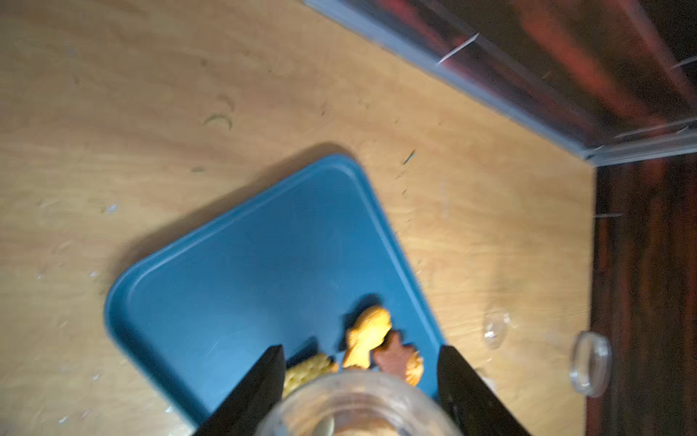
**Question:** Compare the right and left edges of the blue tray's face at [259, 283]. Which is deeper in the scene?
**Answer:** the right edge

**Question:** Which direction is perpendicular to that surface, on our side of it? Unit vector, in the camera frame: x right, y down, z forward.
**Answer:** x=0.46, y=0.00, z=-0.89

